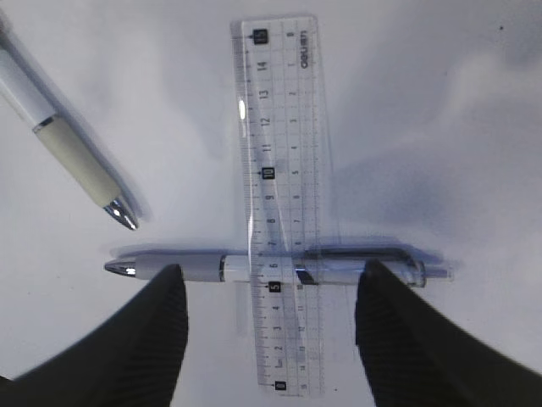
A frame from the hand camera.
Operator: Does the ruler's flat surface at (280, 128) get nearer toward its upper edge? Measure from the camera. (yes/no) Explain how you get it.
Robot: Normal (right, down, forward): [-0.13, 0.42, -0.90]
Result: Yes
